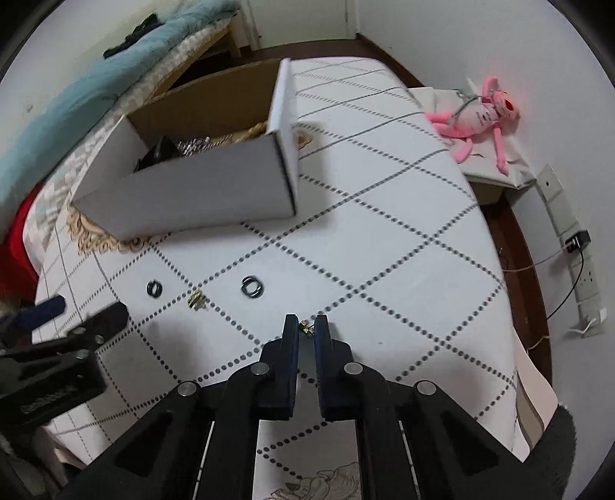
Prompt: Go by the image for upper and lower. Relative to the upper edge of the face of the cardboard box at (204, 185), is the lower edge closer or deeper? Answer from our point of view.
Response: Deeper

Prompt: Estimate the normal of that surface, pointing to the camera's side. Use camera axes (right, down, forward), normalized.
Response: (0.04, 0.91, -0.42)

